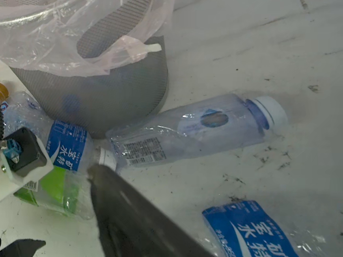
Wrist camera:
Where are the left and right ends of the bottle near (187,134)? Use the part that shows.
(113,153) and (283,108)
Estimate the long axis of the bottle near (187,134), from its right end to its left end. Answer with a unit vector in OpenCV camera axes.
[-0.91, 0.38, -0.14]
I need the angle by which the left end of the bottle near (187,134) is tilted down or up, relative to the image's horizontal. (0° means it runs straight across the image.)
down by 15 degrees
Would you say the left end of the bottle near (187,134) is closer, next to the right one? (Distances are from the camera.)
yes
